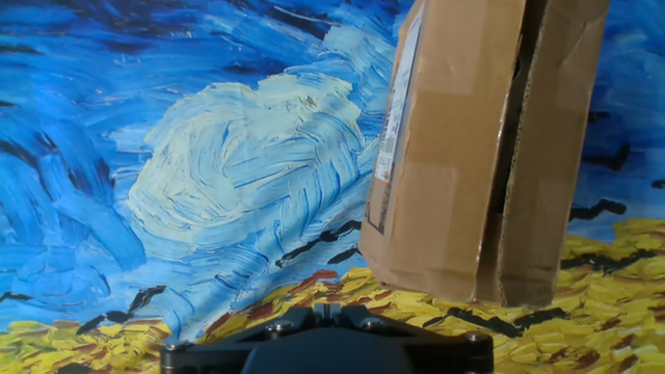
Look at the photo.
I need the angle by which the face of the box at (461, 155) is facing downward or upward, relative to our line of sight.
4 degrees up.

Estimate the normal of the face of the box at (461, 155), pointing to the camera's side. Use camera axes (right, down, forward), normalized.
x=-0.16, y=0.00, z=-0.99

